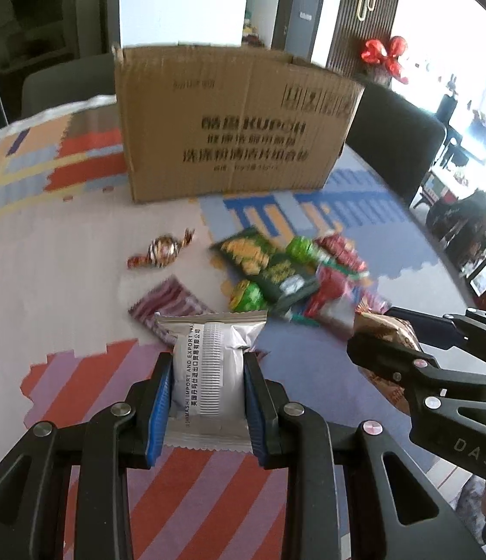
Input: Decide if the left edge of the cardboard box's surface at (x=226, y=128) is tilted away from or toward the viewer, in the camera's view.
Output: toward
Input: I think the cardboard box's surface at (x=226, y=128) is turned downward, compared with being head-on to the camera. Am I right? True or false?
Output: true
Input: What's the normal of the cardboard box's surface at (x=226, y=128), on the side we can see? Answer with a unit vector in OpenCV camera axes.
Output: x=0.29, y=0.84, z=-0.47
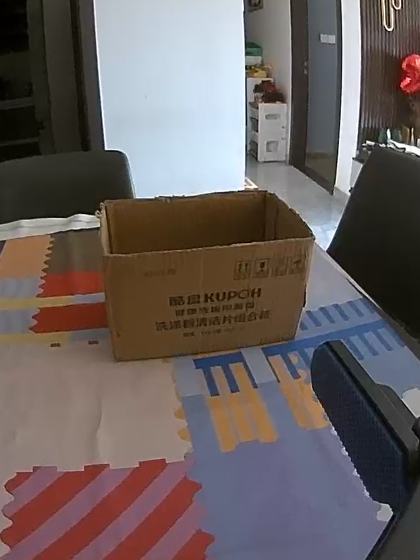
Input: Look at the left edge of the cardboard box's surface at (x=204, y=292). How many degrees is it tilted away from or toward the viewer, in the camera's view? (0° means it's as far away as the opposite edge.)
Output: 14° toward
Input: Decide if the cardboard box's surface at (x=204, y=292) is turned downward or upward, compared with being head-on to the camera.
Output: down
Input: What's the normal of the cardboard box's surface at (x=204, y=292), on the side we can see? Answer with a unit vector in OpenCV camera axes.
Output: x=0.21, y=0.56, z=-0.80
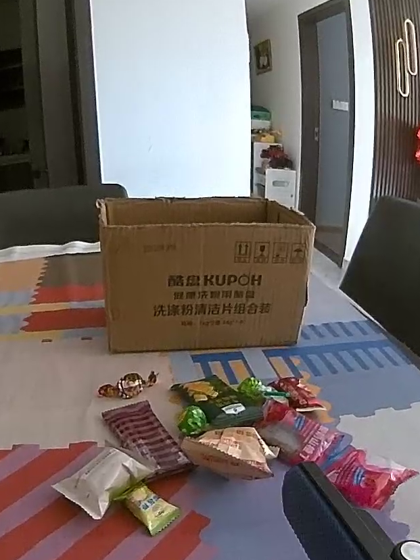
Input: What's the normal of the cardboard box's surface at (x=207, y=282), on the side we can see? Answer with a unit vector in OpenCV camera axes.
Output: x=0.19, y=0.39, z=-0.90
